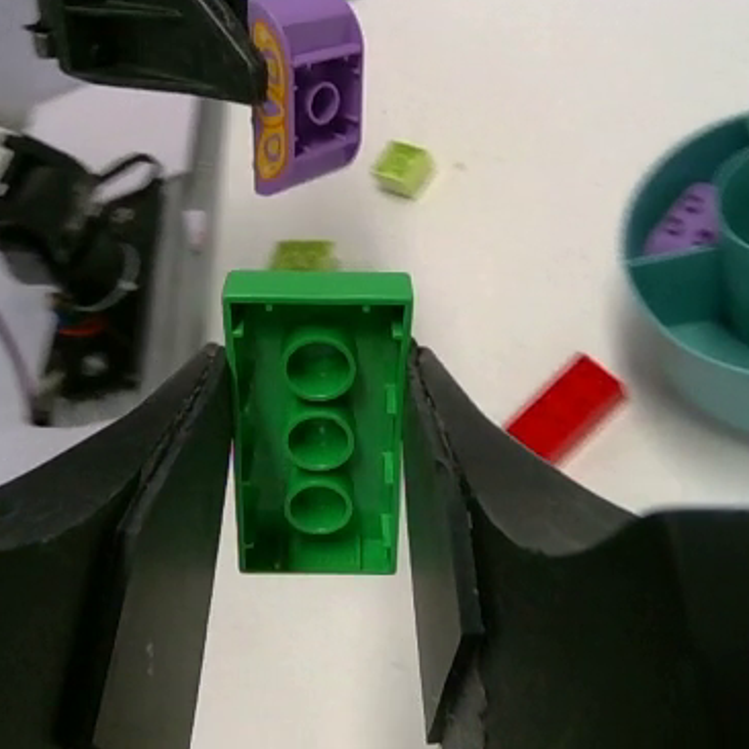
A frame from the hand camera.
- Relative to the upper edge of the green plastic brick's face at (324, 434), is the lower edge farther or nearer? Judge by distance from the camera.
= farther
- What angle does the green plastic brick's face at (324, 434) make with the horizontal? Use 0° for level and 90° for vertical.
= 62 deg
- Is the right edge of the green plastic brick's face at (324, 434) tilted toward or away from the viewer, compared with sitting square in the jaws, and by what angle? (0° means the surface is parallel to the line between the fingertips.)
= away from the viewer by 1 deg
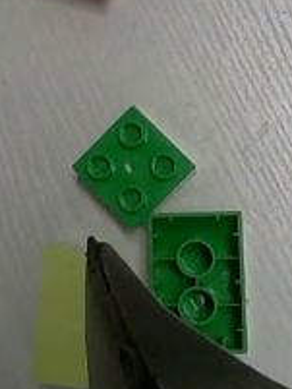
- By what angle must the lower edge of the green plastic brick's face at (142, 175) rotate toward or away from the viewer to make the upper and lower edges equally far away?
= turn it away from the viewer by 4 deg
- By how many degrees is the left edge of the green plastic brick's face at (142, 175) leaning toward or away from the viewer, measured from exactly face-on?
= away from the viewer by 4 deg
